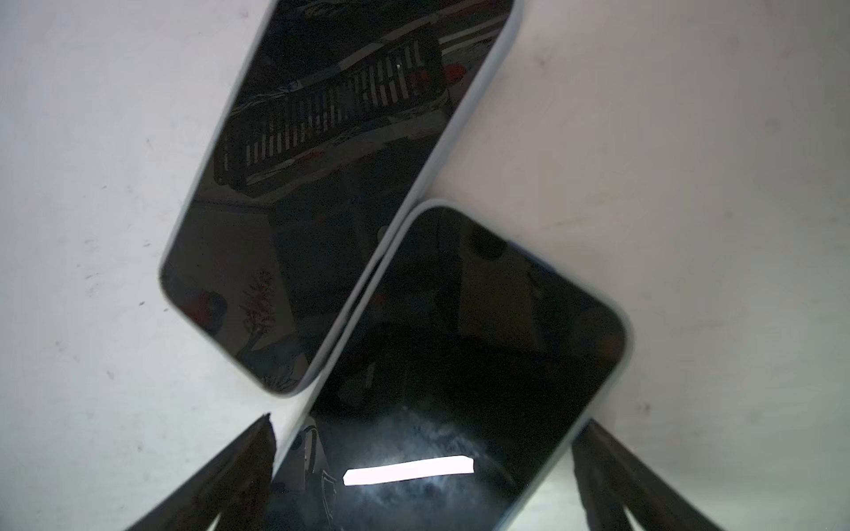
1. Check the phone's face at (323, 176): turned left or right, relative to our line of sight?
Left
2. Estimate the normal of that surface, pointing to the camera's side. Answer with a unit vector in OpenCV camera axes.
(-0.20, 0.09, -0.98)
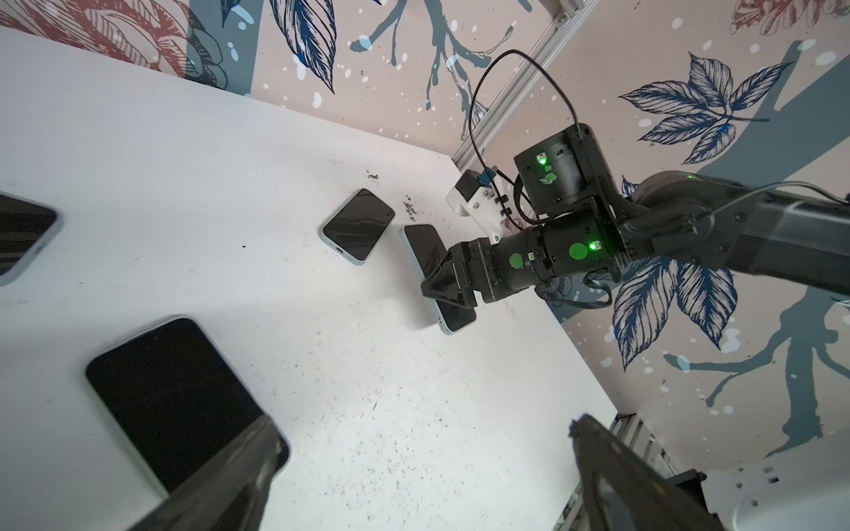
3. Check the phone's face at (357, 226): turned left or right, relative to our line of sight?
Right
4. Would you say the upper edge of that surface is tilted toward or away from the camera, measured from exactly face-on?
Away
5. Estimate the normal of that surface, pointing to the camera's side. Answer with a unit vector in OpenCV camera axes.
(0.57, -0.56, -0.60)
